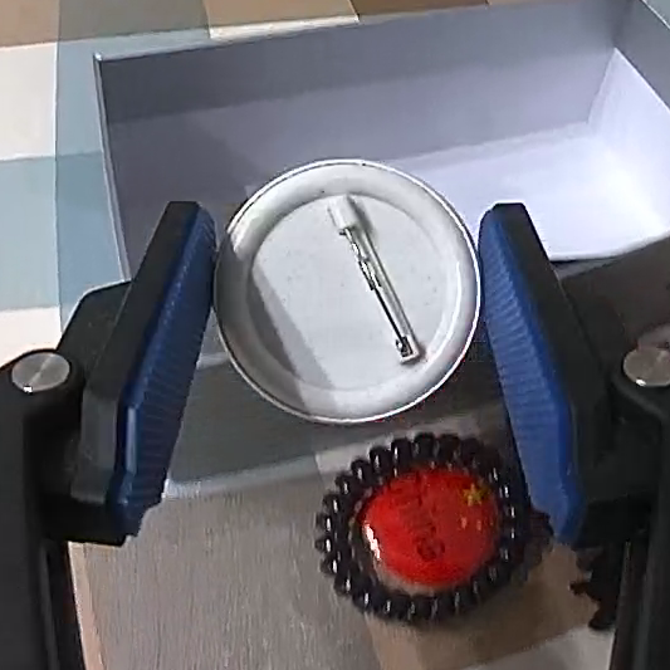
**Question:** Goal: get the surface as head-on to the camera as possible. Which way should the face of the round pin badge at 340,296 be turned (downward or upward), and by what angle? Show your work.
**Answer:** Normal (right, down, forward): [0.04, -0.04, -1.00]
Result: Turn it 5 degrees down.

